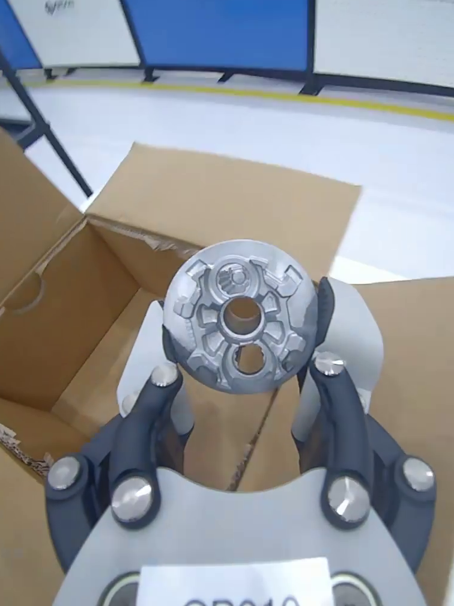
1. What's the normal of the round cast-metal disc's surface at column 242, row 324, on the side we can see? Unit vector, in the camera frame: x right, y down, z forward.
[-0.16, 0.08, -0.98]
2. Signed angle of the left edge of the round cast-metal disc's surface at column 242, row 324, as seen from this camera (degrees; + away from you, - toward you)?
6
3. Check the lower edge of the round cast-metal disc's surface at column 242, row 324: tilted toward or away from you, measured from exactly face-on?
away
